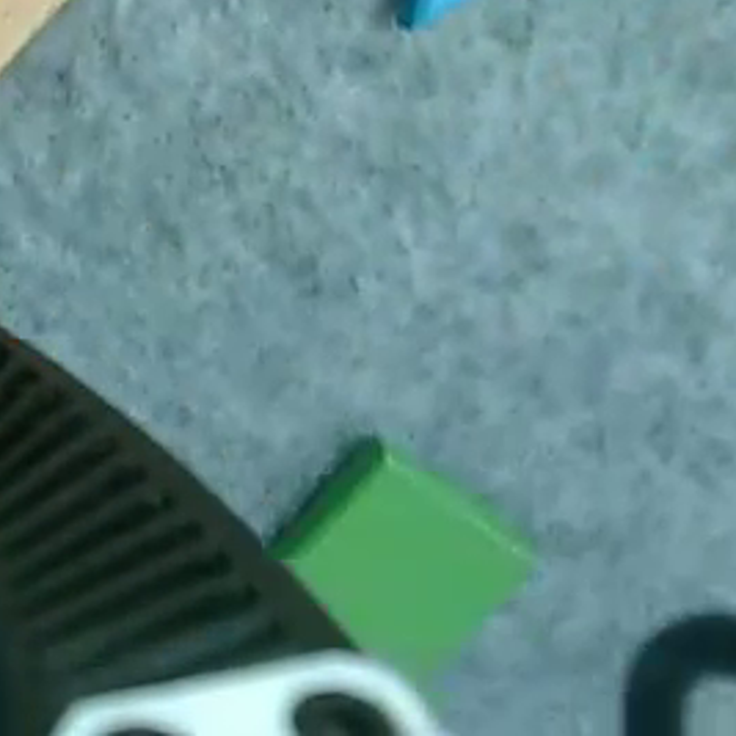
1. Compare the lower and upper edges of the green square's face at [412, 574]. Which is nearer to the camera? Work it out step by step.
Normal (right, down, forward): (0.34, 0.41, -0.84)
Result: the upper edge
